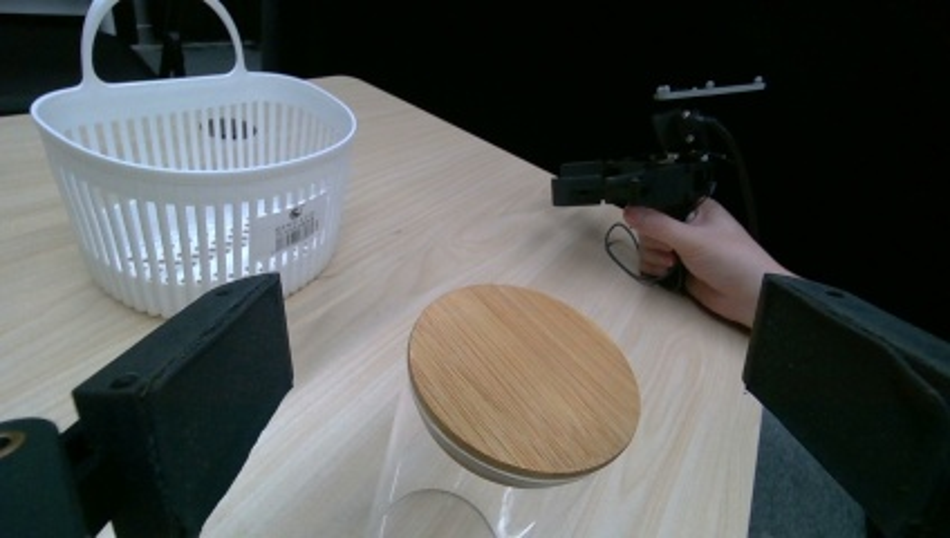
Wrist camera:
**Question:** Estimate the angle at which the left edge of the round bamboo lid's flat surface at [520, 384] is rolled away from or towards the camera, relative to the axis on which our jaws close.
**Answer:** 14 degrees towards.

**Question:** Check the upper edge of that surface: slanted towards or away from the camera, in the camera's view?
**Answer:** Away.

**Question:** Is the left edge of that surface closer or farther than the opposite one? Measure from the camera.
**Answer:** Closer.

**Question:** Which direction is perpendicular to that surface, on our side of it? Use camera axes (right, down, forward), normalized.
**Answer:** x=0.24, y=-0.78, z=-0.58

